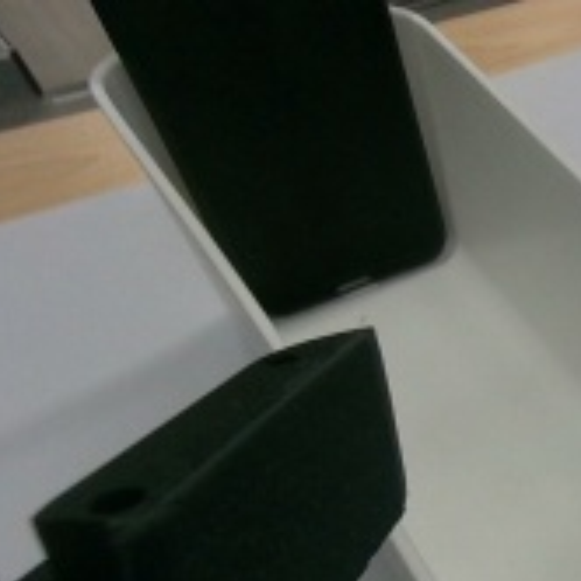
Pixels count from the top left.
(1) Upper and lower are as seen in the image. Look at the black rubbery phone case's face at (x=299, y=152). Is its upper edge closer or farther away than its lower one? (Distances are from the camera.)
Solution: Closer.
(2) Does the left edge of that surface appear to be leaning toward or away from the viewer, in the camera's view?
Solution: Toward the viewer.
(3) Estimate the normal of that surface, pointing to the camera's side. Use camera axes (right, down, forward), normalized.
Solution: (0.26, 0.45, -0.85)
